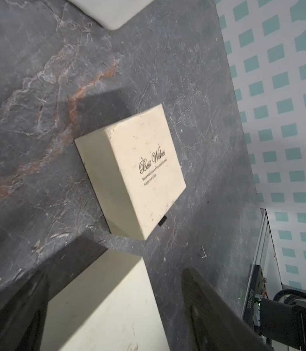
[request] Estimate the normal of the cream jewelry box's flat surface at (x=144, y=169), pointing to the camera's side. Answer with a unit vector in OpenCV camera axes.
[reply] (0.82, -0.10, -0.57)
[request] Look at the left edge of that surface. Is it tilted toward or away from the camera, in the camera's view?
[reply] toward the camera
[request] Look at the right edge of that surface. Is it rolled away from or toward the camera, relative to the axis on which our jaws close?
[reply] away from the camera
